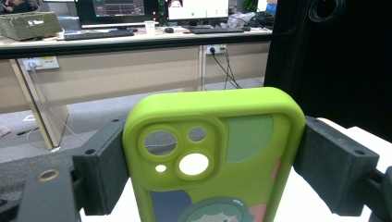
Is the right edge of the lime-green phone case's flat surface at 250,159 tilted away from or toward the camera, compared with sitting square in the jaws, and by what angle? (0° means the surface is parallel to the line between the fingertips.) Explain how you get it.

Normal (right, down, forward): (0.12, 0.40, -0.91)
Line between the fingertips: (1.00, 0.00, 0.00)
Result: 7 degrees away

